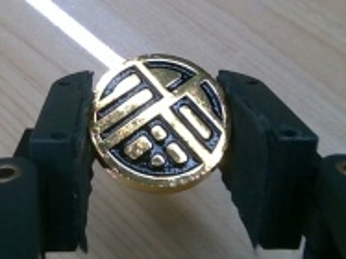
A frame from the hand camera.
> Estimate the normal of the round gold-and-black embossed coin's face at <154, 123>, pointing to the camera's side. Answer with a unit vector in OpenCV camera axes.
x=0.02, y=-0.32, z=-0.95
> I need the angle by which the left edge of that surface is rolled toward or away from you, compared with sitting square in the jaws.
Away by 6°
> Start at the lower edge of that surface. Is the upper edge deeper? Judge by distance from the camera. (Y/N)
Y
